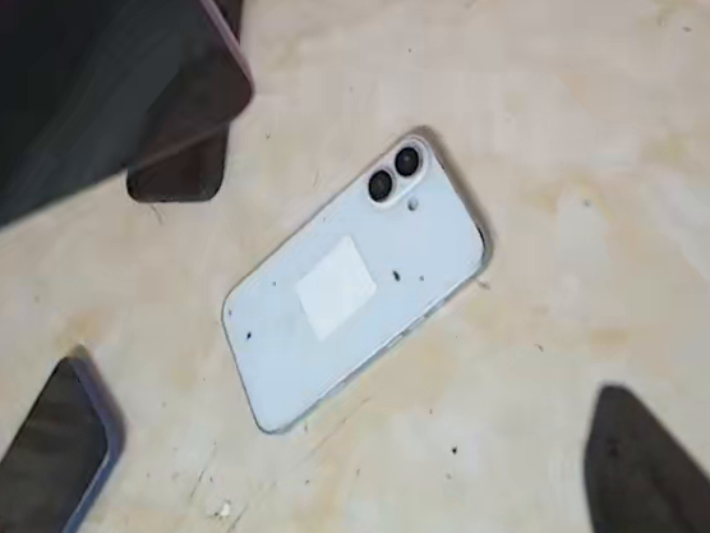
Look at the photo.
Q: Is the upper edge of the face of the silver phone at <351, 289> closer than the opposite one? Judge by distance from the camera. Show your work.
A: Normal (right, down, forward): [-0.57, -0.14, -0.81]
Result: no
